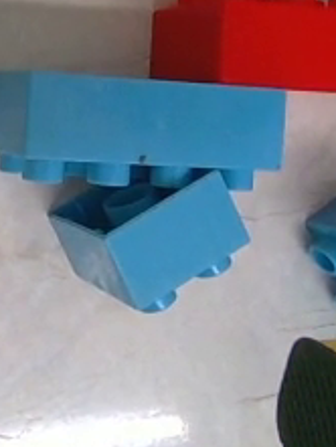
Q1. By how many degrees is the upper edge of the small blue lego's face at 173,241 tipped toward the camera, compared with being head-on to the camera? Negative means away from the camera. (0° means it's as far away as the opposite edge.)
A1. 12

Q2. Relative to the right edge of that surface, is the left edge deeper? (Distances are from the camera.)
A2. No.

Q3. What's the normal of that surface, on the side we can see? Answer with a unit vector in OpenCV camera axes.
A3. [0.50, 0.16, -0.85]

